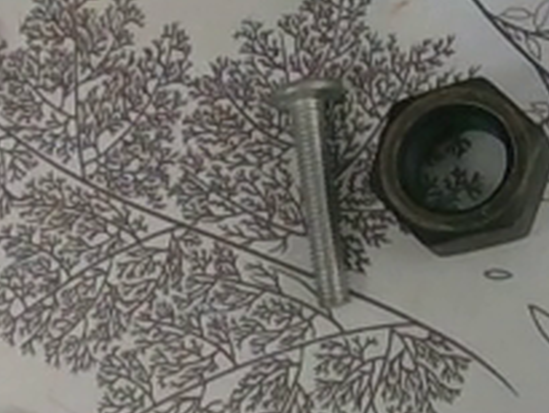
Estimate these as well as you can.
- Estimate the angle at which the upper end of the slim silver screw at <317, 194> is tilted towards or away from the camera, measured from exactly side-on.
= away from the camera by 9 degrees
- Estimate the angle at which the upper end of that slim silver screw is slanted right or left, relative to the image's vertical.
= left by 8 degrees
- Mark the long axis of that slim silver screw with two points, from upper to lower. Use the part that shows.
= <302, 80> and <332, 306>
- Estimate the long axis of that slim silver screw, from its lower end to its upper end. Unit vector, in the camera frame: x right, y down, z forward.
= (-0.13, -0.98, 0.16)
